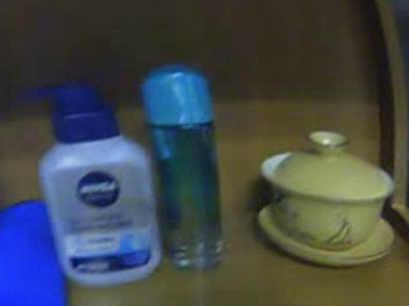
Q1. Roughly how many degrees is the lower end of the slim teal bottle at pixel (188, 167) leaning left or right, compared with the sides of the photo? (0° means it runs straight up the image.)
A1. right by 6°

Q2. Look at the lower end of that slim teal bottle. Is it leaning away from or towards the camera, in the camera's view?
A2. away from the camera

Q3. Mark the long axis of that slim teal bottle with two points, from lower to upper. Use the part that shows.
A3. (194, 270) and (172, 66)

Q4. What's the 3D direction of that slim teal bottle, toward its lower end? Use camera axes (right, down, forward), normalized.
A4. x=0.03, y=0.94, z=0.35

